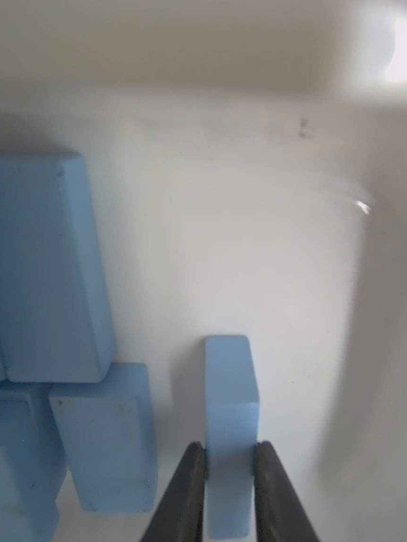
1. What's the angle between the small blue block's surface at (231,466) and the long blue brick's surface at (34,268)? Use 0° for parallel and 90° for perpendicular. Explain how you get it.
Normal (right, down, forward): [-0.03, 0.32, -0.95]
Other normal: [-0.07, 0.40, -0.92]
Result: 5°
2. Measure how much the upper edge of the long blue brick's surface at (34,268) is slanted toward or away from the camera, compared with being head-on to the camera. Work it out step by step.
Normal (right, down, forward): [-0.07, 0.40, -0.92]
Result: toward by 26°
